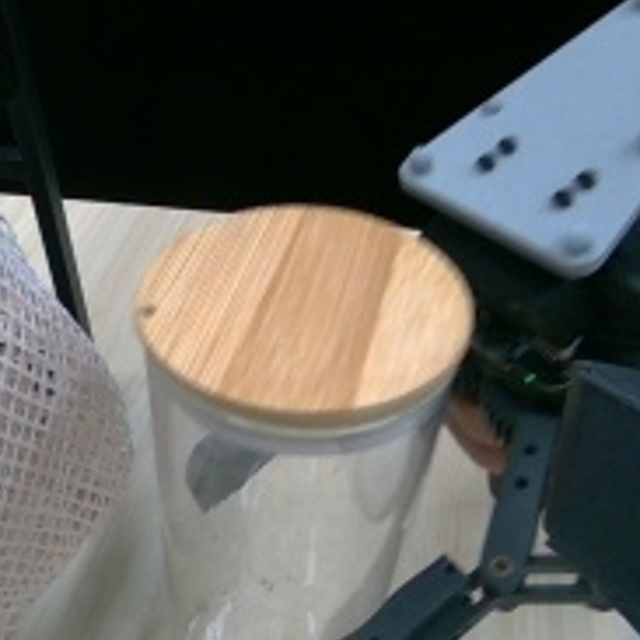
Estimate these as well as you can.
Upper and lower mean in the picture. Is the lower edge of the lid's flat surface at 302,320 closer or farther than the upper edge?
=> closer
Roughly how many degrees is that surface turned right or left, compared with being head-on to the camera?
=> right by 6°
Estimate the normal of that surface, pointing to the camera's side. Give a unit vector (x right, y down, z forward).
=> (0.08, -0.75, -0.66)
